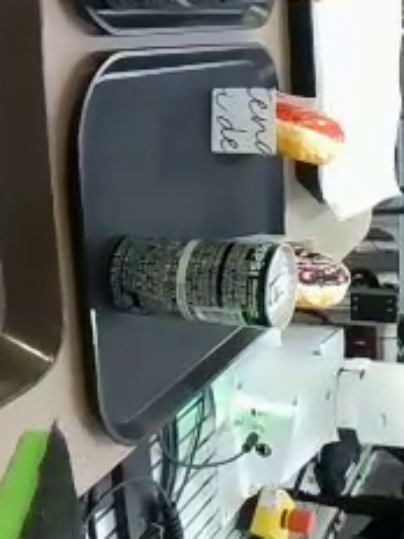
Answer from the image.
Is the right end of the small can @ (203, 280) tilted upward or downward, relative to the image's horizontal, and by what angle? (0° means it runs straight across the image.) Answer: Down by 3 degrees
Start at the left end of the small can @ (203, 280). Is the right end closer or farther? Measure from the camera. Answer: Closer
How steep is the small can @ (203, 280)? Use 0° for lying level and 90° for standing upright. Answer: 87 degrees
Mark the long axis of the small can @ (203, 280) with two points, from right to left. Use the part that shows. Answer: (298, 285) and (109, 274)
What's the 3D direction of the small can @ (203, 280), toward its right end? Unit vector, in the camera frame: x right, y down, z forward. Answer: (0.89, 0.05, -0.46)
